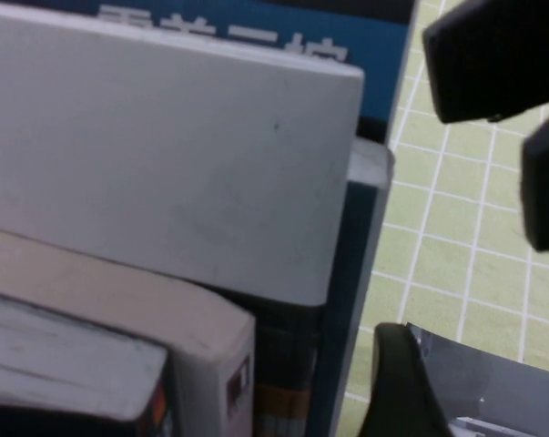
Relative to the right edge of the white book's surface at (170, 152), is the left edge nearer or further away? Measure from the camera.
Further away.
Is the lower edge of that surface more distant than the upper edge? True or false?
True.
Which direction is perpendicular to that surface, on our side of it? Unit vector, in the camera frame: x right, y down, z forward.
[-0.22, 0.55, -0.81]
